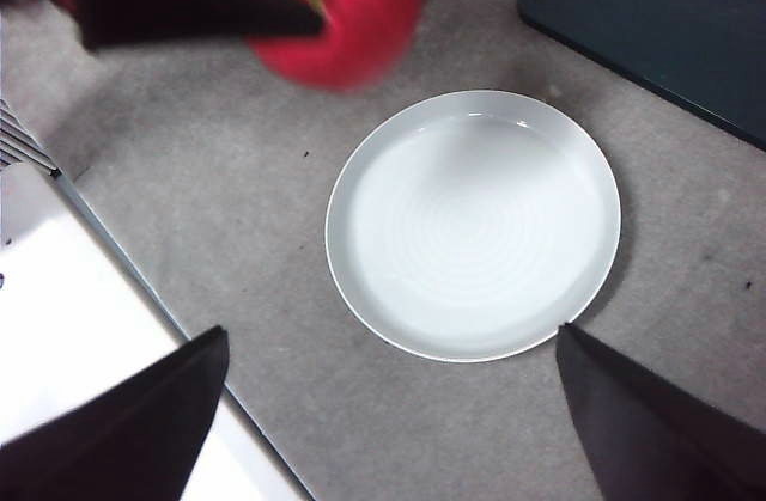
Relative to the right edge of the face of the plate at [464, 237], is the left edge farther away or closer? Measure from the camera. farther away
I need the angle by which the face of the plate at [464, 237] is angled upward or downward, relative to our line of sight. 20 degrees up
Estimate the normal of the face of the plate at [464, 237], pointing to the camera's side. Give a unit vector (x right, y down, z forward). (-0.28, -0.32, -0.91)
